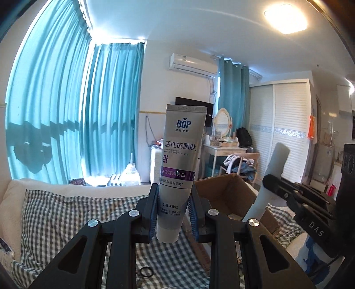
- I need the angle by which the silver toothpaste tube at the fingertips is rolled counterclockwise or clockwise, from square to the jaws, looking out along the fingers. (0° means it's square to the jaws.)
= 9° clockwise
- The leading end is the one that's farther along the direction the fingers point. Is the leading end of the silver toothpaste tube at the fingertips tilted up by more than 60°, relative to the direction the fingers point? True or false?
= true
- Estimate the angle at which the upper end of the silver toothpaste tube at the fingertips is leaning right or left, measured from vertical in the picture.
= 9° right
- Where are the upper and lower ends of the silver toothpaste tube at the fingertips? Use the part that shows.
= (188, 104) and (165, 243)
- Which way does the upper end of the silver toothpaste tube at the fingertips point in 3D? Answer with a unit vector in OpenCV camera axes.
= [0.15, -0.98, 0.08]
